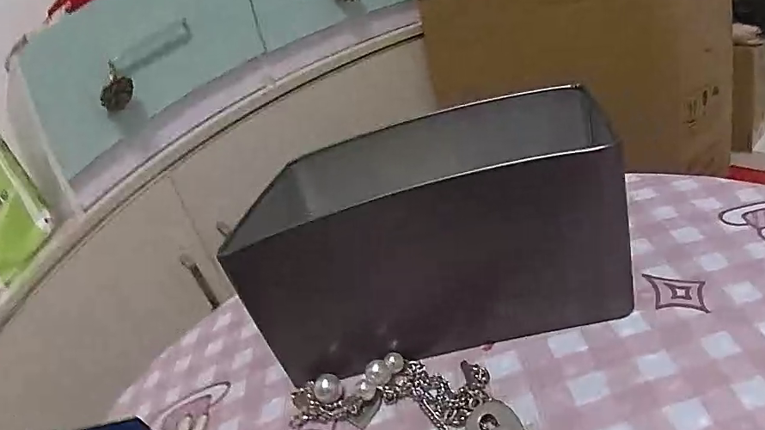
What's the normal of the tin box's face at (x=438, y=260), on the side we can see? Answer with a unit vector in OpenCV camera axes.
[-0.15, 0.43, -0.89]
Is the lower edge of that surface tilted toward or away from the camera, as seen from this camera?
away
